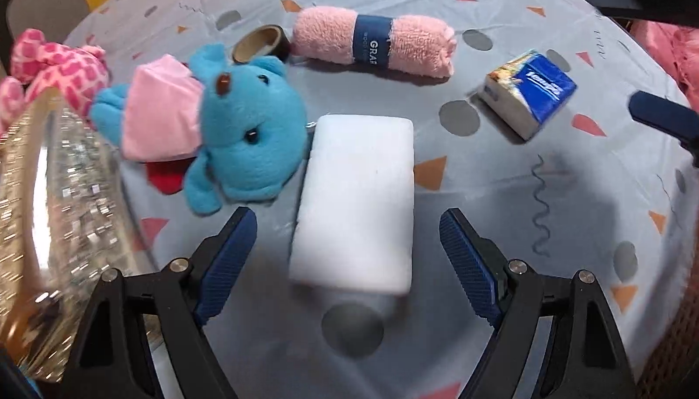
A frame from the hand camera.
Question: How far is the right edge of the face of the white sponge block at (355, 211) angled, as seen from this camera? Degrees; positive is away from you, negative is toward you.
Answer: -2

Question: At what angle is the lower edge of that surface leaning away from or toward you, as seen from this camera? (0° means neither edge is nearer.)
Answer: 15 degrees toward

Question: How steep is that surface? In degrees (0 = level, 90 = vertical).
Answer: 3 degrees

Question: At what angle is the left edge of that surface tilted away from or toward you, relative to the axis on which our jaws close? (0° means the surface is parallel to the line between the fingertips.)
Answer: 4 degrees away

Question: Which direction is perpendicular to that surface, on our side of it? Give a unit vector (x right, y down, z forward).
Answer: (-0.05, -0.30, -0.95)

